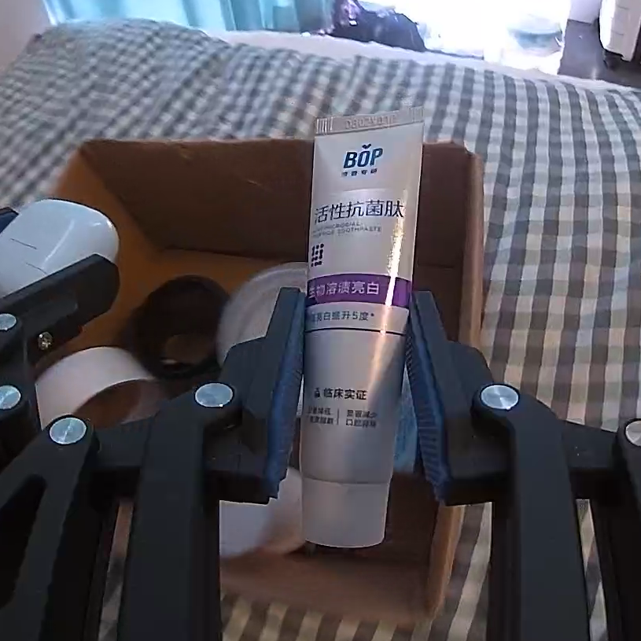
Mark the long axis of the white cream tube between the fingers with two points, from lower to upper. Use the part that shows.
column 341, row 547 and column 366, row 104
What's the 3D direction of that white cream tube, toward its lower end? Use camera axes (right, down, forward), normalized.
(-0.07, 1.00, -0.04)
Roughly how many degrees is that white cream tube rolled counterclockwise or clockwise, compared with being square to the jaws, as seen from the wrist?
4 degrees clockwise
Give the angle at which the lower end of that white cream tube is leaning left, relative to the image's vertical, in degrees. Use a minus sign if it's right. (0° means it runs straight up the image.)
3
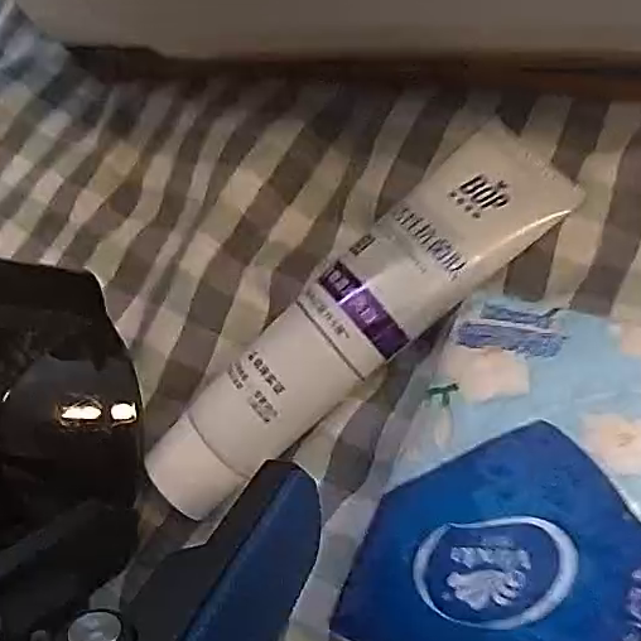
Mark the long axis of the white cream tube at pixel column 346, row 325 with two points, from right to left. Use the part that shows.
column 546, row 149 and column 153, row 505
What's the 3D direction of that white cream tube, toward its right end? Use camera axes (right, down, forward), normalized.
(0.75, -0.66, 0.04)
